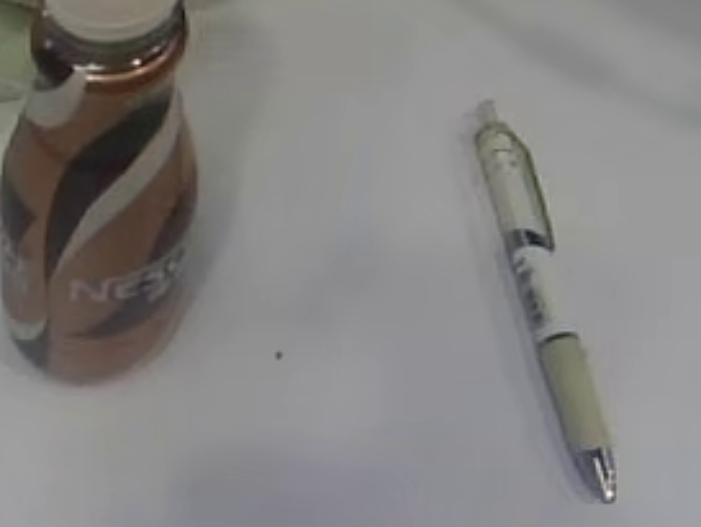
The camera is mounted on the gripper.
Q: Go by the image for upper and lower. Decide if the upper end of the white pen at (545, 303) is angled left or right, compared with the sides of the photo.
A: left
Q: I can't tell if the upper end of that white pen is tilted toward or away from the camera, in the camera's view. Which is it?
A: away
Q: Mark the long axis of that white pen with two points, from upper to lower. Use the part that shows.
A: (486, 101) and (604, 504)
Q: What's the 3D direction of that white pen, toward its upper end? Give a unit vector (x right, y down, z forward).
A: [-0.21, -0.84, 0.50]
